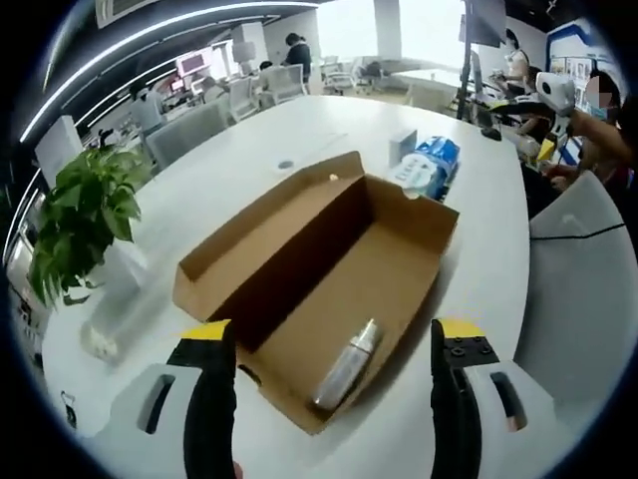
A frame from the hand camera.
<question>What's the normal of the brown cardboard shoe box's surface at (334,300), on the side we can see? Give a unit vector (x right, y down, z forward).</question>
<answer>(-0.09, -0.60, -0.80)</answer>
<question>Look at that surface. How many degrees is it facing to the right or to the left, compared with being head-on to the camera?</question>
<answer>to the left by 2 deg</answer>
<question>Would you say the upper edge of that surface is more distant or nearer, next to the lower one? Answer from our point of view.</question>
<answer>more distant</answer>
